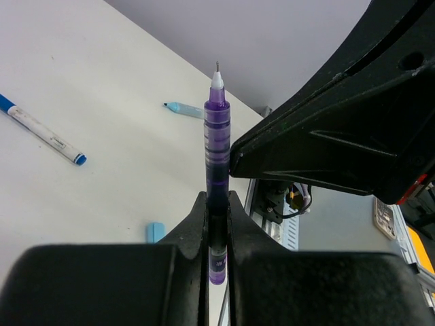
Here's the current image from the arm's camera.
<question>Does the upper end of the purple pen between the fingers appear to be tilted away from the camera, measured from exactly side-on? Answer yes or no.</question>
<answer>No</answer>
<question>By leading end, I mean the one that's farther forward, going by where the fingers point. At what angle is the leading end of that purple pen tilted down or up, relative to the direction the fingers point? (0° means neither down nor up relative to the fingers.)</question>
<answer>Up by 69 degrees</answer>
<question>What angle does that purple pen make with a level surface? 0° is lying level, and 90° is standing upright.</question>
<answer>54 degrees</answer>
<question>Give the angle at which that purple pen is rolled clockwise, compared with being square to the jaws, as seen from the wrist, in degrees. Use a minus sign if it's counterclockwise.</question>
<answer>1</answer>
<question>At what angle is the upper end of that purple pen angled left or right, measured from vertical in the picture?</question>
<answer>0 degrees</answer>
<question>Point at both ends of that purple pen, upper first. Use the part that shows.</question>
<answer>[218, 62] and [218, 284]</answer>
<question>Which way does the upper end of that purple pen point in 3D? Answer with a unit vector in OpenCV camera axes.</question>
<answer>[0.00, -0.88, -0.48]</answer>
